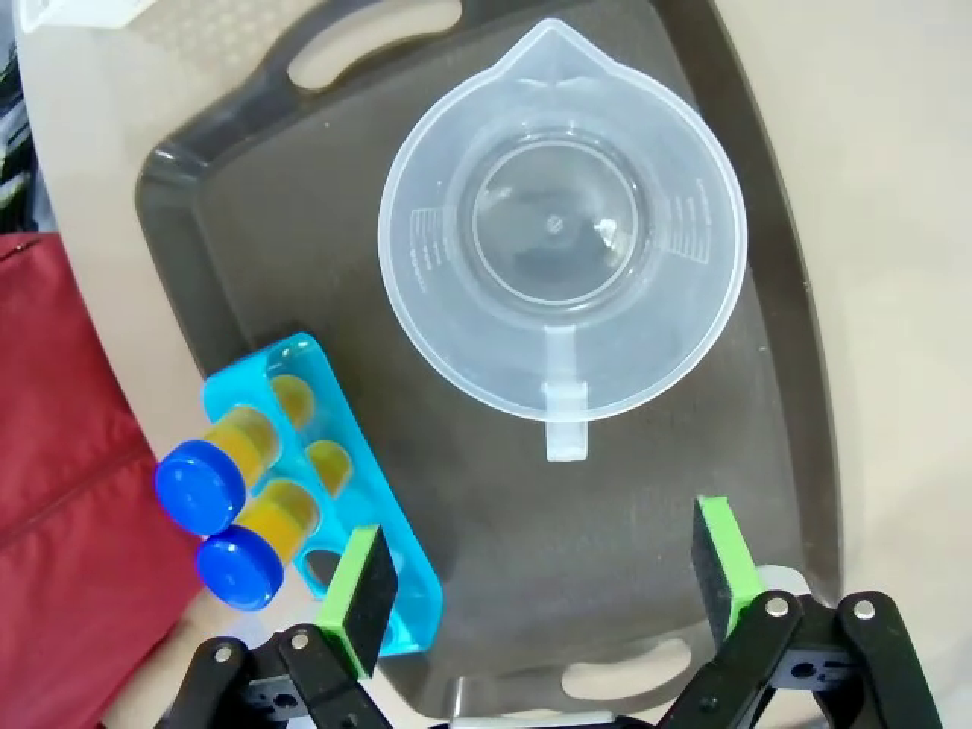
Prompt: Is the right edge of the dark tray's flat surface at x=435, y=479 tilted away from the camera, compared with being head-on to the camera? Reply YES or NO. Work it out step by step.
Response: Normal (right, down, forward): x=-0.11, y=0.30, z=-0.95
Result: NO

